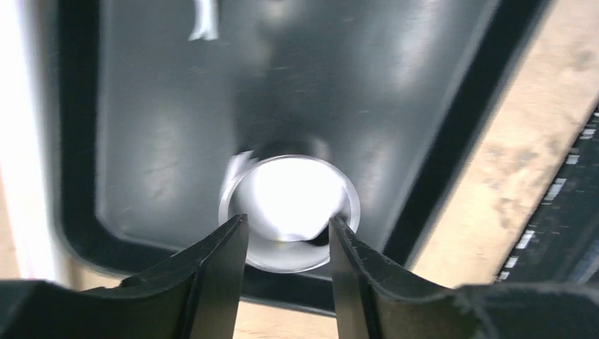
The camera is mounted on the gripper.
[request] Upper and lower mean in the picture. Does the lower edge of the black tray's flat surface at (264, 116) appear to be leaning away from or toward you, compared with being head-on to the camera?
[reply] Away
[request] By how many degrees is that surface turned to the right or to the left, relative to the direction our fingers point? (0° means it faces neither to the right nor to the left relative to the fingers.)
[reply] Right by 2°
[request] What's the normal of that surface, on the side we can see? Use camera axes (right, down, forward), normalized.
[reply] x=0.03, y=0.39, z=-0.92
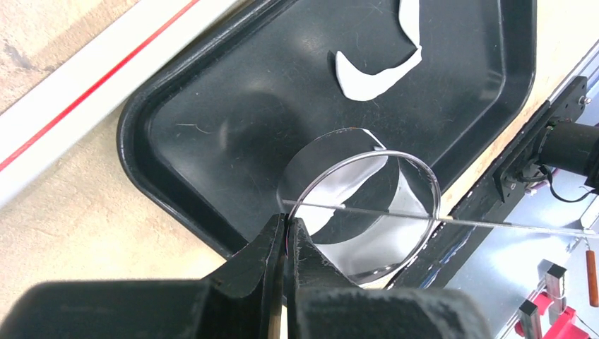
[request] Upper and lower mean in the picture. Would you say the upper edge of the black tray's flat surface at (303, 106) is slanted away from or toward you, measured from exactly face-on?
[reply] Toward
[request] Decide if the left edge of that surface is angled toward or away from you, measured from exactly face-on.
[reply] Toward
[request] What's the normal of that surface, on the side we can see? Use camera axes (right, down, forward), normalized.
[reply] x=0.50, y=0.36, z=-0.79
